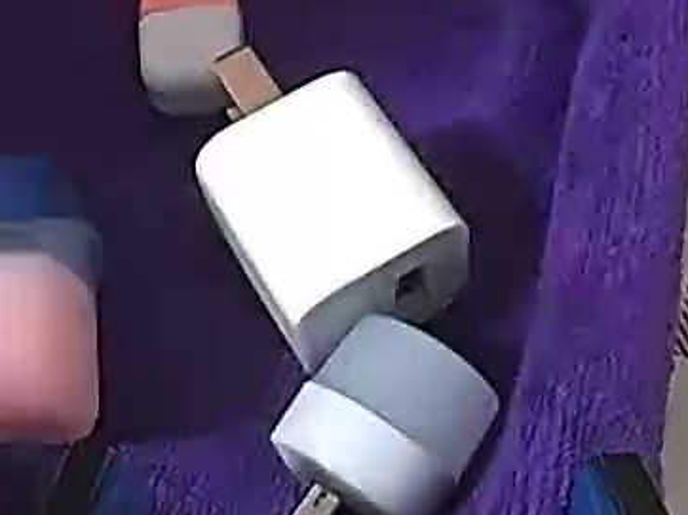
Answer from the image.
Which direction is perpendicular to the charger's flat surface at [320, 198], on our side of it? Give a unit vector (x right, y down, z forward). x=-0.12, y=-0.39, z=-0.91
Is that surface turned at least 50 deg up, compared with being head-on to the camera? nope
